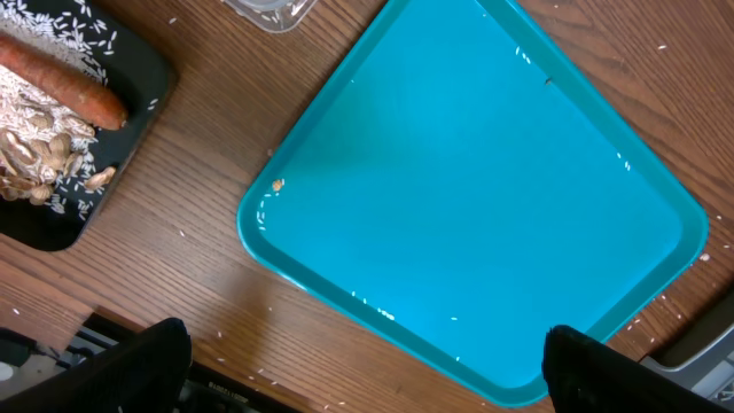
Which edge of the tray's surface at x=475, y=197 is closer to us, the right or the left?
left
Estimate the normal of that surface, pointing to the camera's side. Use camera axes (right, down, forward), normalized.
(0.11, 0.34, -0.93)
